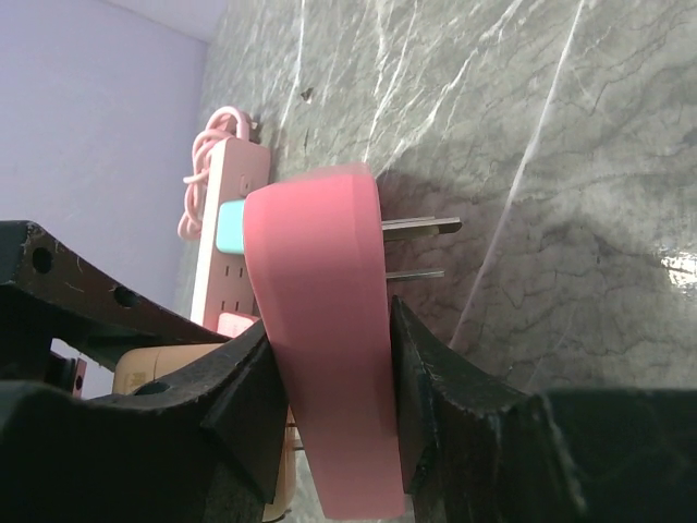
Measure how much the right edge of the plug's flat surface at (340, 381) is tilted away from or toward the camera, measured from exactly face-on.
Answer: 5° toward the camera
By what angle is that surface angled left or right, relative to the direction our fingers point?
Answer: 1° left
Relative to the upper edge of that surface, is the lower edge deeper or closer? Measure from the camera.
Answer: Deeper
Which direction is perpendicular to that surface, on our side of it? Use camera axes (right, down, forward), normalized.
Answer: [-0.05, 0.59, -0.81]
